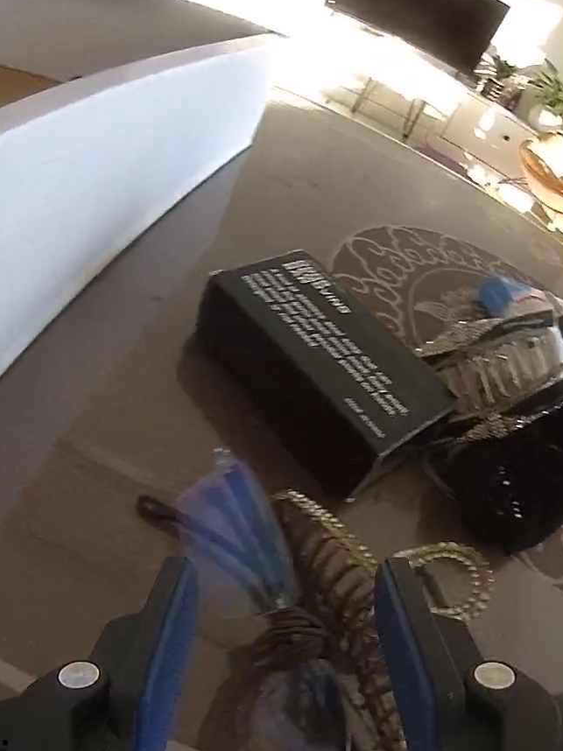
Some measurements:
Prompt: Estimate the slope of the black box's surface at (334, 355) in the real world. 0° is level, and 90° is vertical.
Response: 2°.

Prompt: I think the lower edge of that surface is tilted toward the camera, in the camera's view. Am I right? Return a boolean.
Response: True

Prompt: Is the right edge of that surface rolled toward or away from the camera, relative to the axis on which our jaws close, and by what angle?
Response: Away by 19°.

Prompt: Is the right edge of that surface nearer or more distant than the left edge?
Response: More distant.

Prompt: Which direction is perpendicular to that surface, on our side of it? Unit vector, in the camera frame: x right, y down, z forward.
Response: x=0.34, y=-0.64, z=-0.69

